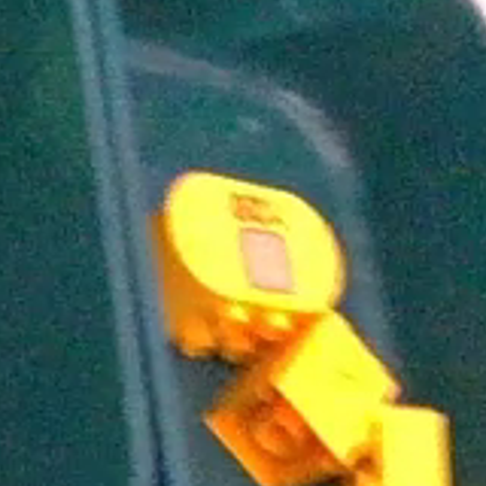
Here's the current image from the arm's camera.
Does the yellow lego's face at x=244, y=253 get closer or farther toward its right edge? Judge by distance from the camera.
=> farther
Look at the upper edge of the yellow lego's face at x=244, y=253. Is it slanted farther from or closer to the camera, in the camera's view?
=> farther
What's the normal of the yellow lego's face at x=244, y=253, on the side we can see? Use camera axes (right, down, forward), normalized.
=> [0.64, -0.44, -0.64]
